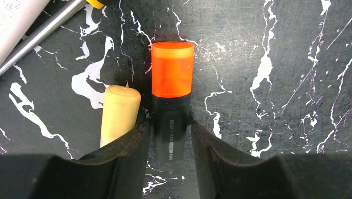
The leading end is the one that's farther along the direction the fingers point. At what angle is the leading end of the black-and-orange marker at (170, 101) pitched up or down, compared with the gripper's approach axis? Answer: 71° up
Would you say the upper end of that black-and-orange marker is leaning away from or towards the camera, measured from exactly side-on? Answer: Towards the camera
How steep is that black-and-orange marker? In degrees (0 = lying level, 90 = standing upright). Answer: 1°
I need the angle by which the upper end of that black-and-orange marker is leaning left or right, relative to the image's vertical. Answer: 1° right
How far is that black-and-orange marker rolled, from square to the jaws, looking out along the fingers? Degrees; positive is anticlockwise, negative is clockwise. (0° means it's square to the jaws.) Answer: -1
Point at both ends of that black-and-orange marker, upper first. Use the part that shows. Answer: (172, 41) and (169, 162)
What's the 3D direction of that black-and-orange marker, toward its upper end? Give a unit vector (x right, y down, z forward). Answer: x=0.03, y=-0.86, z=-0.52
